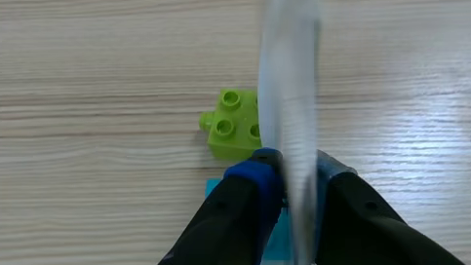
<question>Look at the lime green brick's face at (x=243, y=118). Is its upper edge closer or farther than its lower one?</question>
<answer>Farther.</answer>
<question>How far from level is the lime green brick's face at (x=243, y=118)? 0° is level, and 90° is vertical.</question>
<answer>8 deg.</answer>
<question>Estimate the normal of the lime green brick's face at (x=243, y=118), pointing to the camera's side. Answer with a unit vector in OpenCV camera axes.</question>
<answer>x=-0.01, y=-0.48, z=-0.87</answer>
